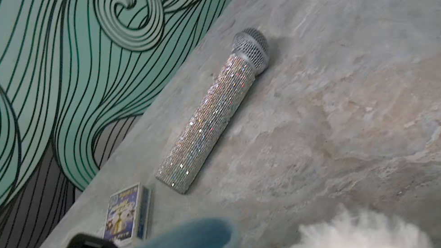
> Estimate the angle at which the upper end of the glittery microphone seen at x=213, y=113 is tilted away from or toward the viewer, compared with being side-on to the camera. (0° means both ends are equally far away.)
Away from the viewer by 18 degrees
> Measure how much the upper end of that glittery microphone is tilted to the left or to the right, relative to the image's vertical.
To the right by 31 degrees
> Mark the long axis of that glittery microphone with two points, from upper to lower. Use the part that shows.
x=261, y=34 and x=169, y=186
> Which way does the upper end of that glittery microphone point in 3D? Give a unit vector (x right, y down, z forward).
[0.55, -0.79, 0.29]
